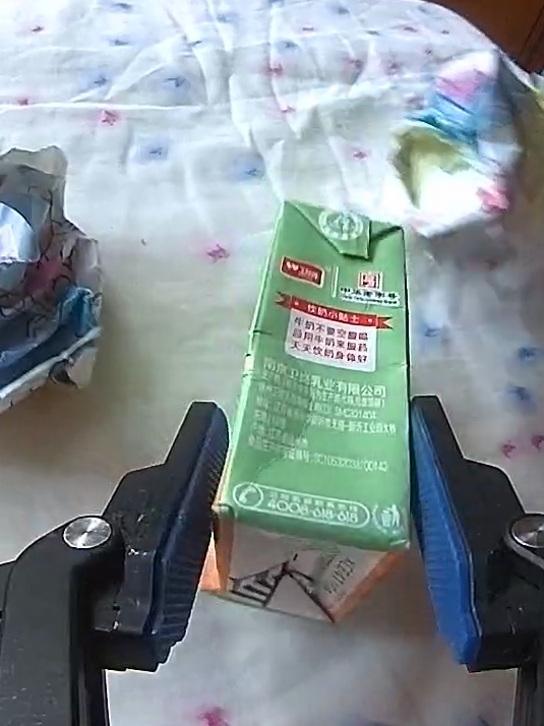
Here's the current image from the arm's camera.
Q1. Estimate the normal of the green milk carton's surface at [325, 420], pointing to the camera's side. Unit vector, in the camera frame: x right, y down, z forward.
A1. (0.12, -0.64, -0.76)

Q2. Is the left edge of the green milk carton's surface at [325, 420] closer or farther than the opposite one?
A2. closer

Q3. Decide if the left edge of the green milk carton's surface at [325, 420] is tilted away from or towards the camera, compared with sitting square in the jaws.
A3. towards the camera

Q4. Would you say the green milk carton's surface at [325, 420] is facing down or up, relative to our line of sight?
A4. up

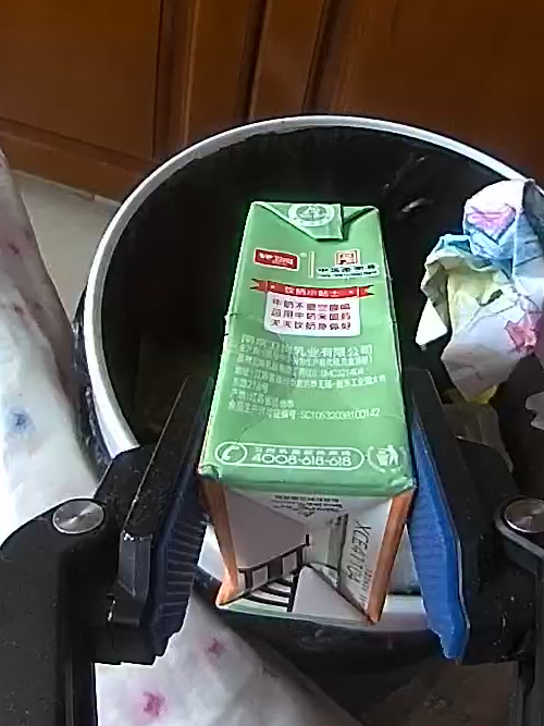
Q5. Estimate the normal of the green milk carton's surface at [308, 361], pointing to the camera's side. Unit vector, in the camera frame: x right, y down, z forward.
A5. (-0.02, -0.72, -0.70)

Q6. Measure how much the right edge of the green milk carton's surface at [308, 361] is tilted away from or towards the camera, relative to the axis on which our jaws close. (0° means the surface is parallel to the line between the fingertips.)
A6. 0 degrees

